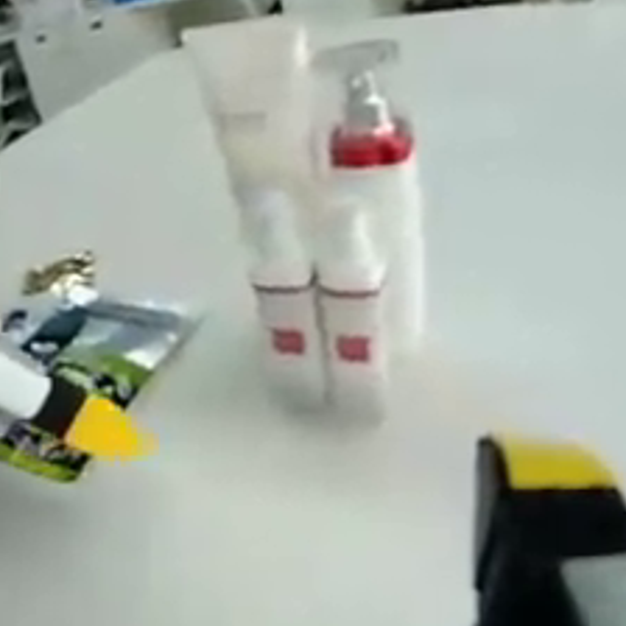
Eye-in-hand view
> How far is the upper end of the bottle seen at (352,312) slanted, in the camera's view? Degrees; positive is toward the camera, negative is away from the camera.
34
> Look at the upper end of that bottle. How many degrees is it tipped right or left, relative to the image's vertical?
5 deg left.
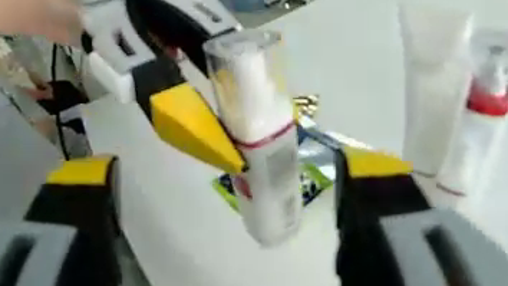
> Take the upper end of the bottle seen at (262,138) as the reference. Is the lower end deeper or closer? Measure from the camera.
Deeper.
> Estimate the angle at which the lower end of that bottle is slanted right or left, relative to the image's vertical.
12 deg right.
